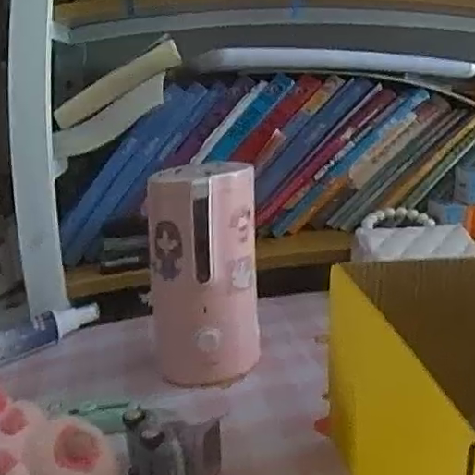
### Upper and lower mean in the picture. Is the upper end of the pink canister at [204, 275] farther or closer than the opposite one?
closer

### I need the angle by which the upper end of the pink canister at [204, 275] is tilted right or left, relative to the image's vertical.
1° left

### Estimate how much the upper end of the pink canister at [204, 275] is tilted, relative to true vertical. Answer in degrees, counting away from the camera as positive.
0

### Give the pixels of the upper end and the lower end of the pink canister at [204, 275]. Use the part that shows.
[204, 163] and [210, 387]

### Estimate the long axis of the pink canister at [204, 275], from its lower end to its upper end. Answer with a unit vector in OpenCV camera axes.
x=-0.03, y=-0.97, z=-0.23

